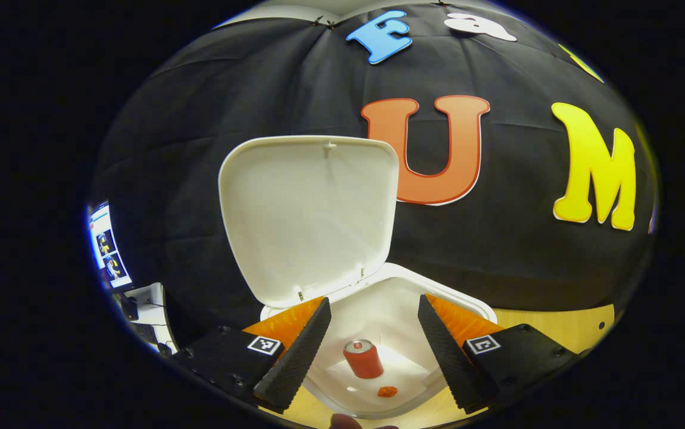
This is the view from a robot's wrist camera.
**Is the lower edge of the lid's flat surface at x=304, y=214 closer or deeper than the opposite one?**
Deeper.

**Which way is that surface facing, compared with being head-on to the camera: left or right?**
Right.

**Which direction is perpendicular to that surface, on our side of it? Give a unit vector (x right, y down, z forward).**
(0.55, 0.26, -0.79)

